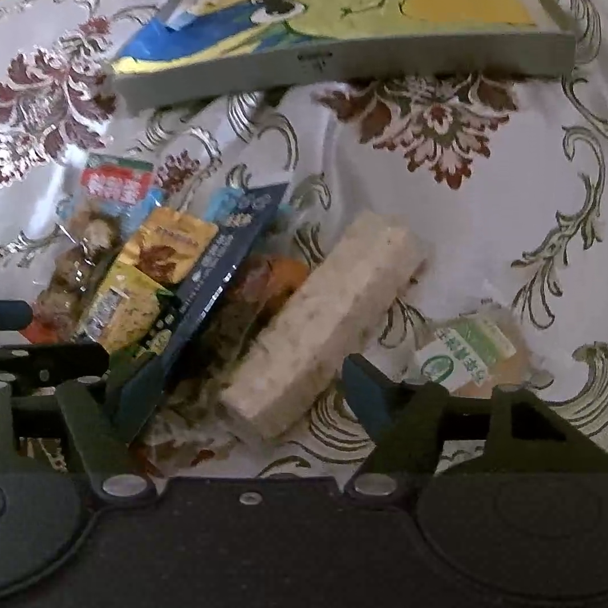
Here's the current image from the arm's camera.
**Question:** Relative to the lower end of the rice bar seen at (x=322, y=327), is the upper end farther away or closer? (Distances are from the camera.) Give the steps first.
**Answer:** Ends: upper (x=401, y=221); lower (x=238, y=429)
Axis, lower to upper (right, down, forward): [0.60, -0.73, 0.33]
Result: Farther away.

